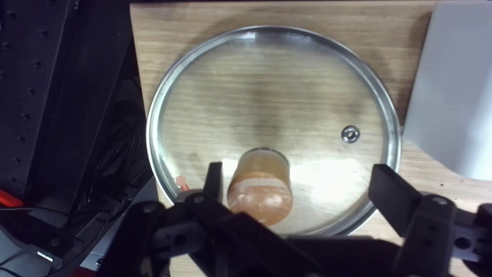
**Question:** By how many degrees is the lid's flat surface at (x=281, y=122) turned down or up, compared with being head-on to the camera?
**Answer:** Down by 20°

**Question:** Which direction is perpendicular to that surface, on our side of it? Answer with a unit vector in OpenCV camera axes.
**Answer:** [-0.12, 0.40, -0.91]

